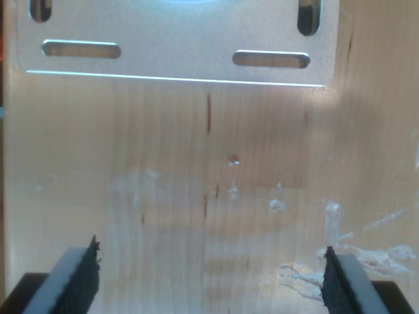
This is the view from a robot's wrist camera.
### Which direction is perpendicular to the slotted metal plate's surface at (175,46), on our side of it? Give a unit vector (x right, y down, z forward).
[-0.02, 0.16, -0.99]

